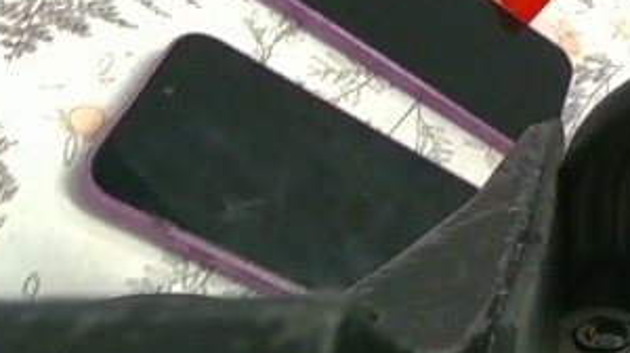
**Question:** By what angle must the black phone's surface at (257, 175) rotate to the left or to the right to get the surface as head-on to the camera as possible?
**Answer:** Turn it 25° left.

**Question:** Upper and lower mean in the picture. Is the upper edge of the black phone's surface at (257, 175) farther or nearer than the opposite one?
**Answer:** Farther.

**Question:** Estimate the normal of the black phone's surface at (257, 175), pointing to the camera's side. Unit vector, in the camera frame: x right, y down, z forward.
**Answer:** (0.41, -0.45, -0.79)

